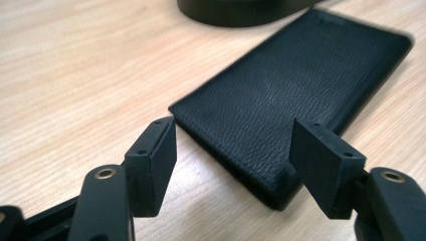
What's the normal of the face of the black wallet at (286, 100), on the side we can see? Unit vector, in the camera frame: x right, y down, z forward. (-0.09, -0.59, -0.80)
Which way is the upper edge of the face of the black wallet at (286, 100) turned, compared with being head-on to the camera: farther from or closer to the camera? Farther from the camera
